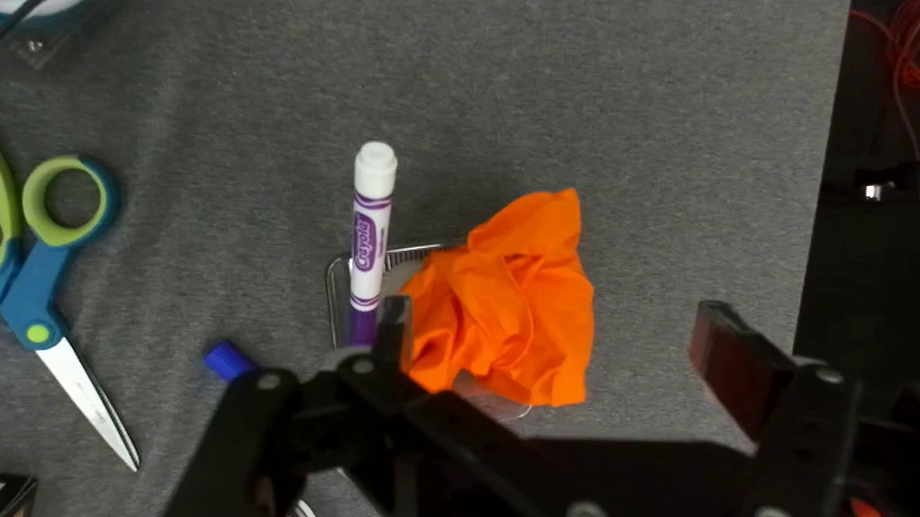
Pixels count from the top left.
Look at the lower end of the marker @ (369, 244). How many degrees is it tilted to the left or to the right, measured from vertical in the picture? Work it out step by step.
Ends: lower (360, 345); upper (378, 142)
Result: Left by 5°.

